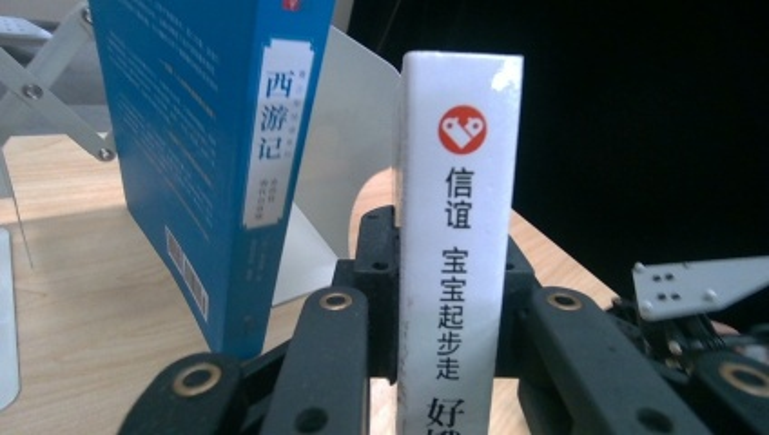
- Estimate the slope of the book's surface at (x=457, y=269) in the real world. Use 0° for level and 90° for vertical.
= 70°
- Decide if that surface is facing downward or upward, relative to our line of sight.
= down
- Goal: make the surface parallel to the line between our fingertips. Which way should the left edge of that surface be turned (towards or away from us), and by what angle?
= 0°
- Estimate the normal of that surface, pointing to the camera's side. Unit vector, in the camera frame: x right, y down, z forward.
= [-0.01, 0.27, -0.96]
